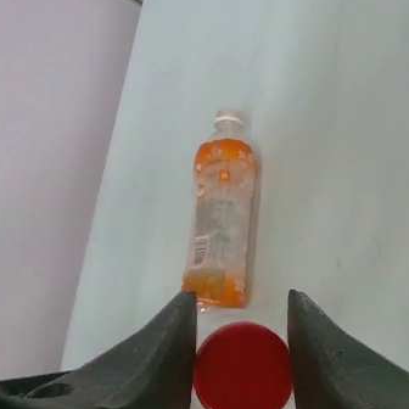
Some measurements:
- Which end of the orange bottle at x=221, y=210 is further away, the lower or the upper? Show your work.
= Ends: upper x=230, y=109; lower x=212, y=309
Axis, lower to upper (right, down, forward): x=0.10, y=-0.94, z=0.31
Result: Upper
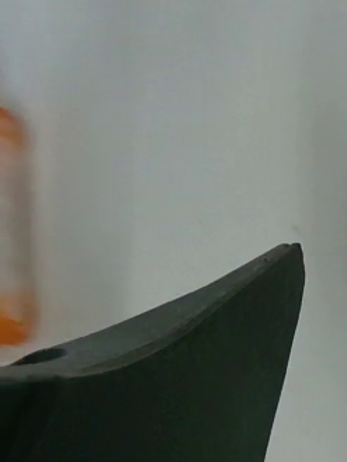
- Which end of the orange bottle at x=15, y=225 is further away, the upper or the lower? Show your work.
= Ends: upper x=11, y=106; lower x=20, y=344
Axis, lower to upper (right, down, forward): x=-0.09, y=-0.98, z=0.20
Result: Upper
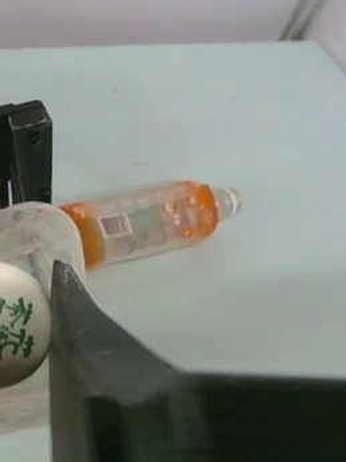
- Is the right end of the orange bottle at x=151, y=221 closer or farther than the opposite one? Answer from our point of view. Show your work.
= Ends: right x=239, y=198; left x=69, y=241
Axis, left to right (right, down, forward): x=0.82, y=-0.23, z=0.52
Result: Farther
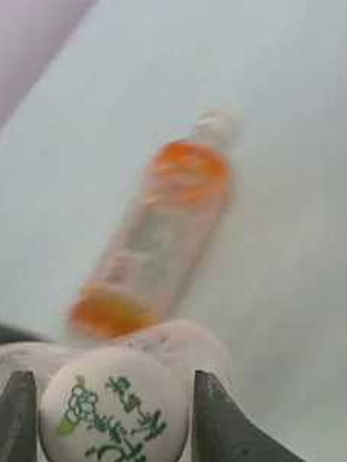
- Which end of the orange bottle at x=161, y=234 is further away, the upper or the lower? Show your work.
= Ends: upper x=225, y=115; lower x=101, y=347
Axis, lower to upper (right, down, forward): x=0.44, y=-0.82, z=0.36
Result: Upper
